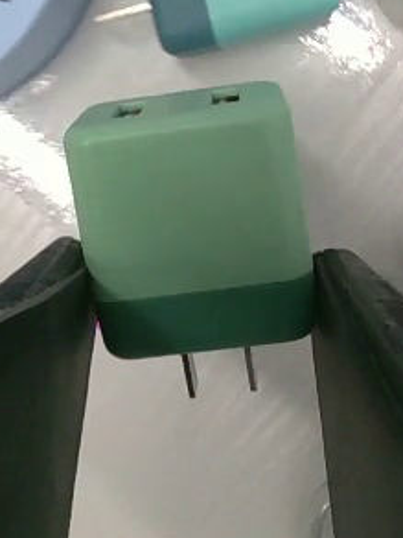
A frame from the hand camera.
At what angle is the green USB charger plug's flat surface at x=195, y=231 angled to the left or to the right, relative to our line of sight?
Left by 4 deg.
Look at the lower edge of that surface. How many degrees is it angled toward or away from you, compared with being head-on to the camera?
Away by 21 deg.
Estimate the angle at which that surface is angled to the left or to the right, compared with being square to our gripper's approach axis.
Left by 2 deg.
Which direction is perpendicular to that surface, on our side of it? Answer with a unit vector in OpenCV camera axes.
x=-0.05, y=0.41, z=-0.91
